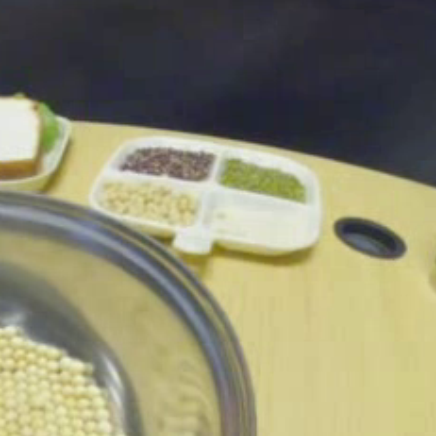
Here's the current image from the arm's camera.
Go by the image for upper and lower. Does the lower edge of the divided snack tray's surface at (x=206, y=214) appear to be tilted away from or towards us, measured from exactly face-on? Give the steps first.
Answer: Normal (right, down, forward): x=0.16, y=-0.85, z=-0.50
Result: towards
